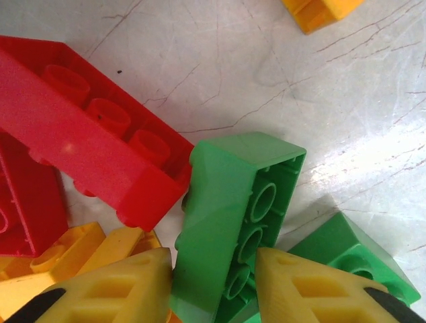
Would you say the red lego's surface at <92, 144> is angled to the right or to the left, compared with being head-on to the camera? Left
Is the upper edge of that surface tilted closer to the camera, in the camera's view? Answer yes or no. Yes
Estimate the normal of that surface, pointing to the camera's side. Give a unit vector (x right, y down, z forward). x=-0.07, y=0.27, z=-0.96
